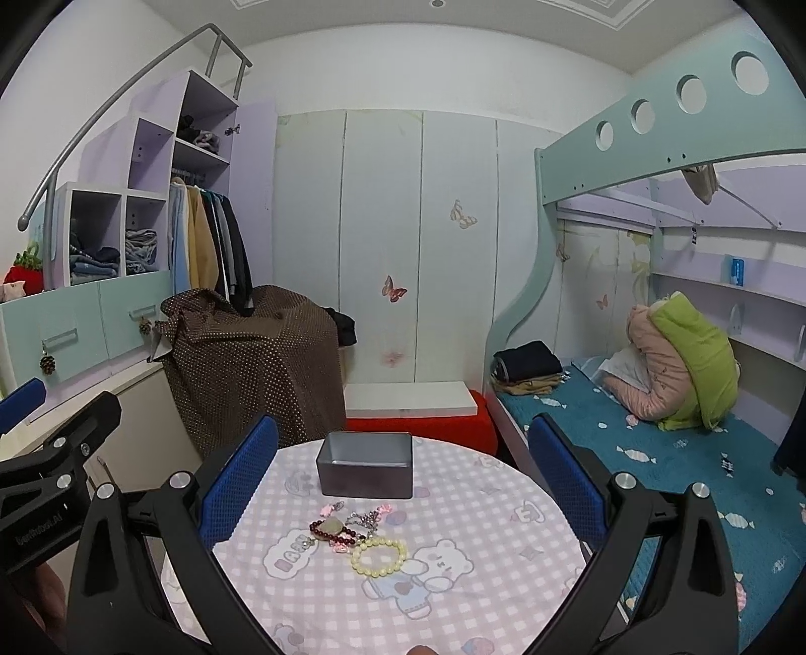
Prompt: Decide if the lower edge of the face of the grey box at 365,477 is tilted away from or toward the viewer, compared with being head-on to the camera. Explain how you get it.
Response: Normal (right, down, forward): [-0.01, 0.20, -0.98]
Result: Away

